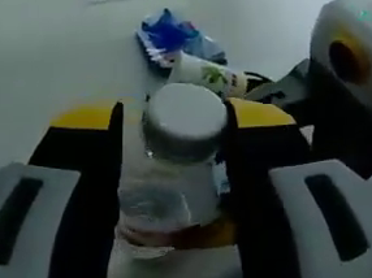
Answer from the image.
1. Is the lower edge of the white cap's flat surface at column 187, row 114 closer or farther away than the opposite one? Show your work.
Normal (right, down, forward): (0.13, -0.47, -0.87)
Result: Closer.
